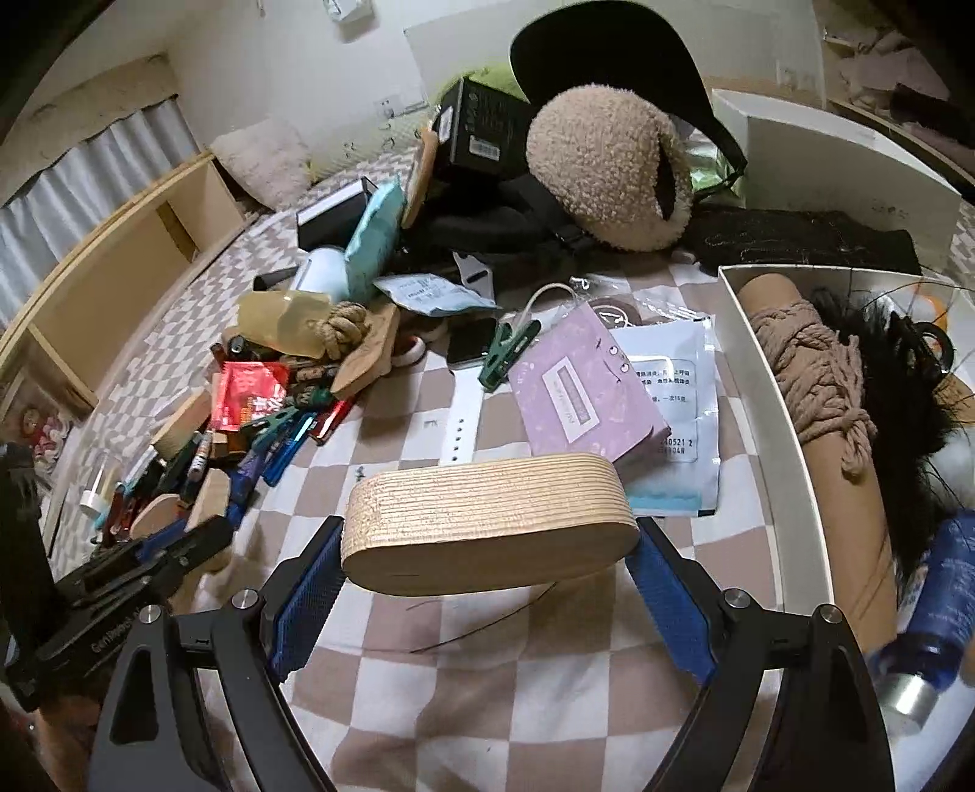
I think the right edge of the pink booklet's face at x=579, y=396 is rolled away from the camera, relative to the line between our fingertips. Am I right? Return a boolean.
false
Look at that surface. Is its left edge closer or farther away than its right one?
farther away
